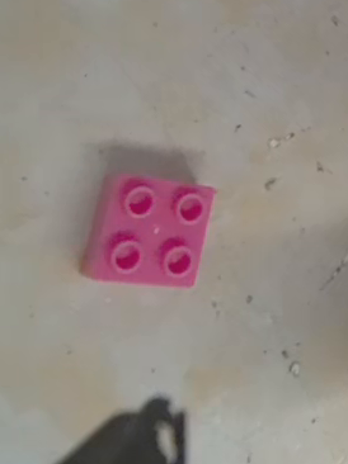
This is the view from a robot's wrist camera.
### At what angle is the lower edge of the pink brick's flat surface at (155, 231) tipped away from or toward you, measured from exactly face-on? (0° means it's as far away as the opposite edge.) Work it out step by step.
Normal (right, down, forward): x=0.25, y=0.08, z=-0.96
Result: Away from me by 5 degrees.

